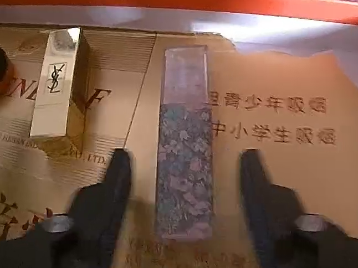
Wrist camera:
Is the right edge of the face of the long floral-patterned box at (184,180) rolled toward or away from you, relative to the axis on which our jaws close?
Toward.

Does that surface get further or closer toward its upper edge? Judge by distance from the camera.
Further.

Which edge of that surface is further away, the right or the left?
Left.

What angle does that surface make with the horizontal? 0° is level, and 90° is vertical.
7 degrees.

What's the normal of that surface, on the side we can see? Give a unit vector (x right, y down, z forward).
(-0.24, -0.38, -0.89)

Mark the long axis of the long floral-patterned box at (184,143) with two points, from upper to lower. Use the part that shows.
(182,45) and (186,241)

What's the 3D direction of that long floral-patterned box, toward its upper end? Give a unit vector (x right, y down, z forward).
(-0.01, -0.90, 0.43)

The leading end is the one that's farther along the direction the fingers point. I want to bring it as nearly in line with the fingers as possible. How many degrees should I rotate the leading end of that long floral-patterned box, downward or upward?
Turn it 39 degrees down.

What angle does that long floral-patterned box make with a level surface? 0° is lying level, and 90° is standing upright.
3 degrees.

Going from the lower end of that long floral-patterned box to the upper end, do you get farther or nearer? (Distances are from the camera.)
Farther.

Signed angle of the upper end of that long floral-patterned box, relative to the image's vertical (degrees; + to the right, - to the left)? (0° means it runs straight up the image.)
-1

